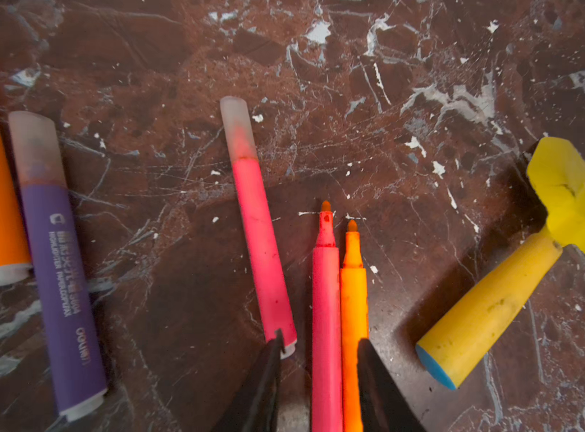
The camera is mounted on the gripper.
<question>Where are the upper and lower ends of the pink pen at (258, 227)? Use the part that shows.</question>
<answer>(230, 96) and (285, 357)</answer>
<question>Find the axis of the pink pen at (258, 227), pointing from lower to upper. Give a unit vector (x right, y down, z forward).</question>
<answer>x=-0.24, y=-0.95, z=0.18</answer>
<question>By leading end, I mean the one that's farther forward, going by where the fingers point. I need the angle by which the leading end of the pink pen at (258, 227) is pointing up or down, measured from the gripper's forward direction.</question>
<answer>up by 54°</answer>
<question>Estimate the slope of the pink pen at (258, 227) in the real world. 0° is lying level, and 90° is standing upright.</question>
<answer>1°</answer>
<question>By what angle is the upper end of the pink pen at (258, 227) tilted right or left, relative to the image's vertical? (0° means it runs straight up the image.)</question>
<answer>left by 12°</answer>
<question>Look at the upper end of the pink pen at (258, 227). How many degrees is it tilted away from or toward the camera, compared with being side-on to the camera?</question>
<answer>away from the camera by 12°</answer>
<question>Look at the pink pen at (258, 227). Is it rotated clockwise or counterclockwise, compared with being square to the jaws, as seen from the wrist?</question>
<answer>counterclockwise</answer>
